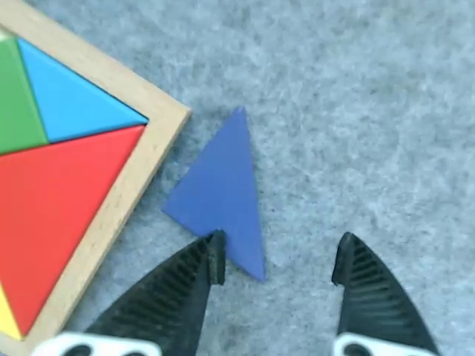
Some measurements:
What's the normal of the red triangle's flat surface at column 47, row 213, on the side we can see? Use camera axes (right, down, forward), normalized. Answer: [-0.03, 0.20, -0.98]
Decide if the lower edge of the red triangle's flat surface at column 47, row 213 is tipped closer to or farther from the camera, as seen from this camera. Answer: Farther from the camera
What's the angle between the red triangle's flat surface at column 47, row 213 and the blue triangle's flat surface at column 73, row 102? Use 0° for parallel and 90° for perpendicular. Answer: 1 degree
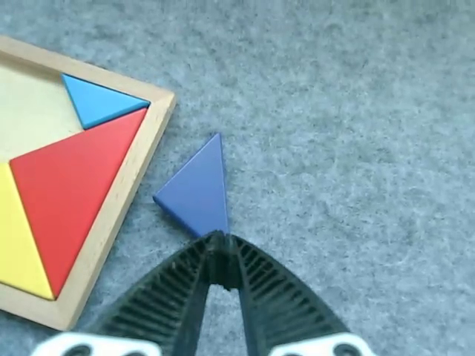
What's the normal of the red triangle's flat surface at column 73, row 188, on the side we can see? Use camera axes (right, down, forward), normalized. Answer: [0.06, -0.29, -0.96]
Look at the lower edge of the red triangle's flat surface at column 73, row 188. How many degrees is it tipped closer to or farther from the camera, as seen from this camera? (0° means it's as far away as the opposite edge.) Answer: Closer to the camera by 16 degrees
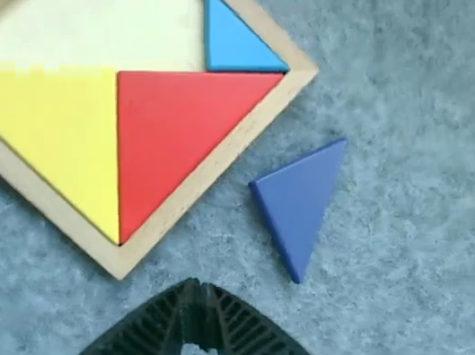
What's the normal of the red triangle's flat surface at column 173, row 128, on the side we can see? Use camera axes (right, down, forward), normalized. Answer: [0.17, -0.11, -0.98]
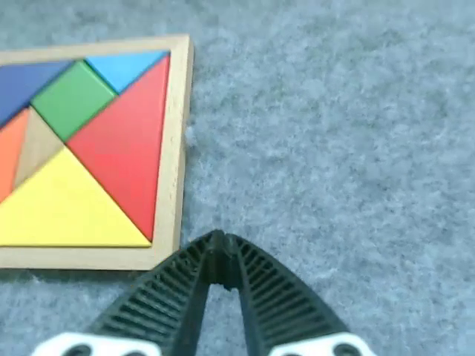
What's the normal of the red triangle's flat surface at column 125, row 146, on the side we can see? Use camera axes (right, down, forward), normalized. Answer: [-0.14, -0.28, -0.95]
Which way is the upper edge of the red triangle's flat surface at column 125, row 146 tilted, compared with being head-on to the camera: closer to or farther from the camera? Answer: Farther from the camera
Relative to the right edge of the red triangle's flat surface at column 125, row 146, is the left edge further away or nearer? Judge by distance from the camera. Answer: Further away
